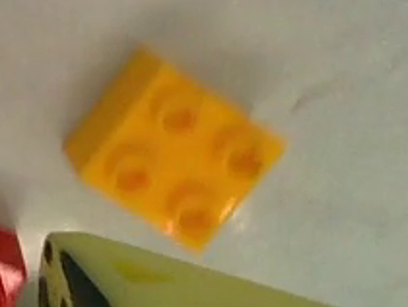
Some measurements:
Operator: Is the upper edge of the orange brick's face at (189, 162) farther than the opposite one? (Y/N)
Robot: N
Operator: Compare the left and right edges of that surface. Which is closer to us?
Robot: The left edge.
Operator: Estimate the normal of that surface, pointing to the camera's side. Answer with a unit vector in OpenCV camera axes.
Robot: [0.27, 0.30, -0.91]
